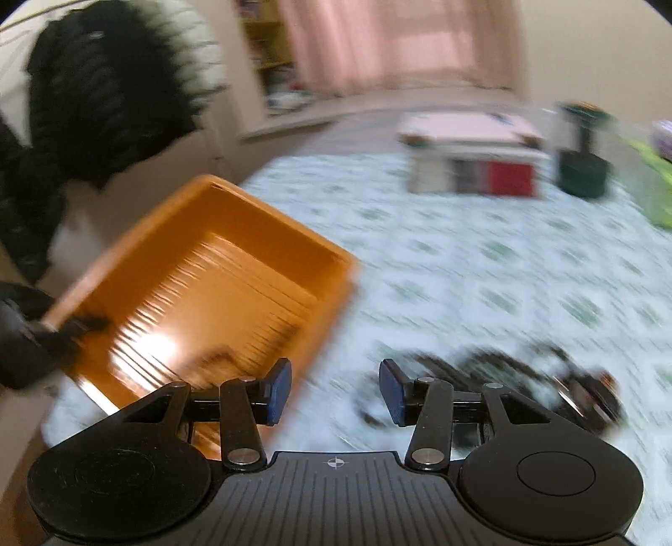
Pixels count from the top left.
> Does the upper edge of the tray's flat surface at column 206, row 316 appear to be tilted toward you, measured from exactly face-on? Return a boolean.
false
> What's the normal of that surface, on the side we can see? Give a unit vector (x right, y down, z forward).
(0.31, -0.56, -0.77)
